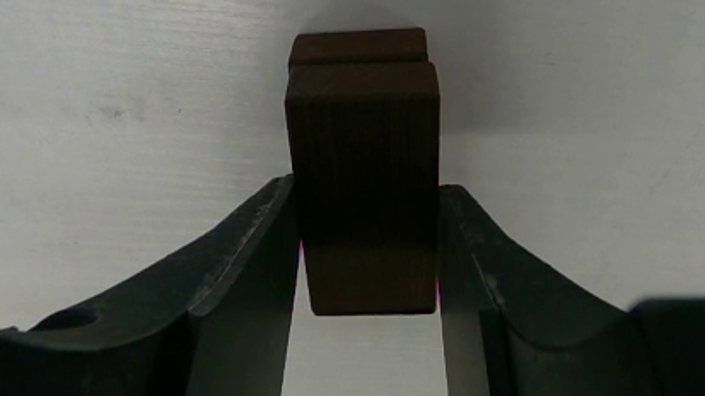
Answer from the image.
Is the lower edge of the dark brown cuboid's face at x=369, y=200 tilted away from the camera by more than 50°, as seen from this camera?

no

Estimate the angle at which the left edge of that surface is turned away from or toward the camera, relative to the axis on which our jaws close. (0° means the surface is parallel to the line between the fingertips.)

0°

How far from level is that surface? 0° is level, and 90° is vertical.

1°

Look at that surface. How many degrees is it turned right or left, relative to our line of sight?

3° left

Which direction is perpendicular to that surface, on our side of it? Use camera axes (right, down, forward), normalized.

(-0.06, 0.61, -0.79)

